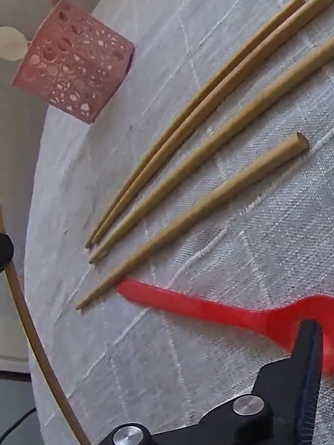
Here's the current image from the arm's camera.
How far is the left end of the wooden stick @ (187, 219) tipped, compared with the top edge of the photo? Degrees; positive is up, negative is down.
-37
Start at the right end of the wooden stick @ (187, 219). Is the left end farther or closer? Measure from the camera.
Farther
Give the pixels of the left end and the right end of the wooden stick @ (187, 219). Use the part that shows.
(77, 308) and (305, 137)
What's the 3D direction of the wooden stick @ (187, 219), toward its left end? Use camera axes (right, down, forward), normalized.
(-0.55, 0.42, 0.73)
